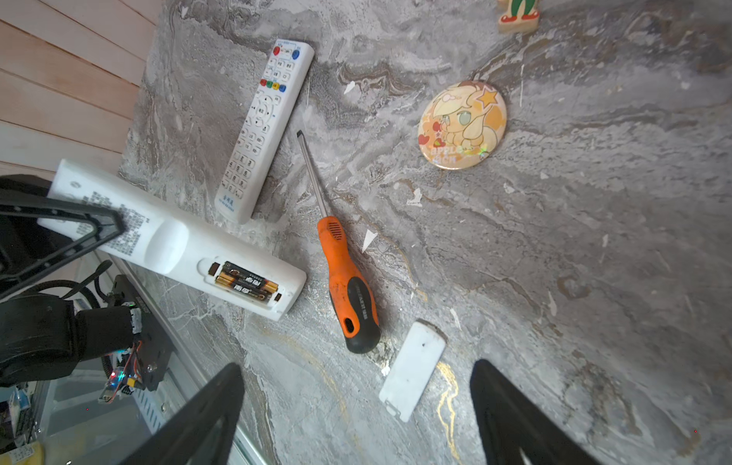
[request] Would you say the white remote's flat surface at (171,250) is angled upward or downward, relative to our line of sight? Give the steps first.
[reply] Normal (right, down, forward): [0.29, 0.28, -0.92]
Result: Down
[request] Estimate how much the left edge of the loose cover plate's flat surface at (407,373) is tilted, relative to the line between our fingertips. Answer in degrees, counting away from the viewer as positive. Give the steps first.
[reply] Normal (right, down, forward): [-0.50, 0.02, -0.87]
Line between the fingertips: [1.00, 0.00, 0.05]
Result: 33
